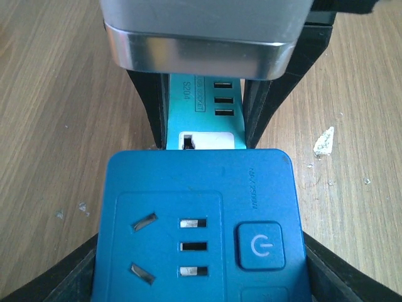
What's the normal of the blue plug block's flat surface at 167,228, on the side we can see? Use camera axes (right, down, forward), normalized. x=0.02, y=-0.37, z=-0.93
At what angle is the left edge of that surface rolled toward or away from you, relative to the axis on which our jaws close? Toward by 1 deg.
